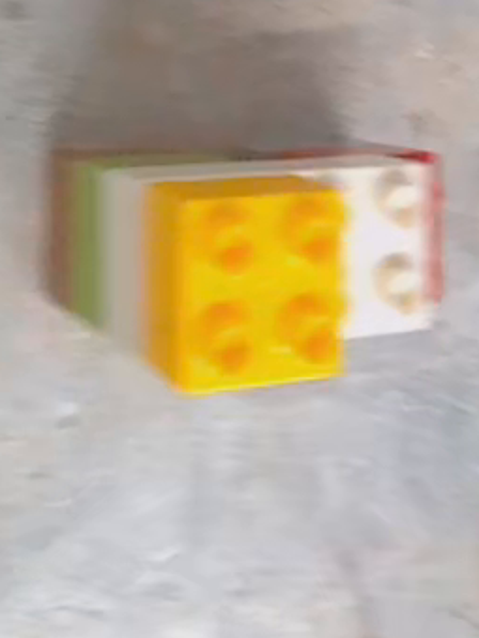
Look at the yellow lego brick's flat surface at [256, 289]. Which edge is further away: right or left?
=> right
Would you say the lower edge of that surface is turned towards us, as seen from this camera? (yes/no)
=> no
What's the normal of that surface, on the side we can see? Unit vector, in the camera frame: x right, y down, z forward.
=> [0.42, 0.33, -0.85]
